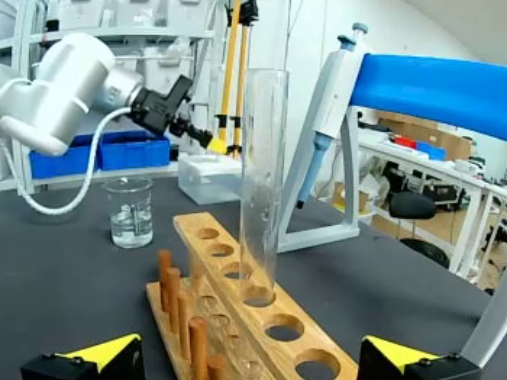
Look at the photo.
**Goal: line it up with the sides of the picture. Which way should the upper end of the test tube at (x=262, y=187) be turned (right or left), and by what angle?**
0°.

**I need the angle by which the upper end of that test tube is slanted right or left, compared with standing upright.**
Left by 4°.

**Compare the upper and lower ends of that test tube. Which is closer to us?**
The upper end.

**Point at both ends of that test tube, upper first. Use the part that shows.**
(x=262, y=69) and (x=261, y=306)

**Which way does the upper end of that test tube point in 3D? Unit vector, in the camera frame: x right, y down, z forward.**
(0.00, -0.96, -0.27)

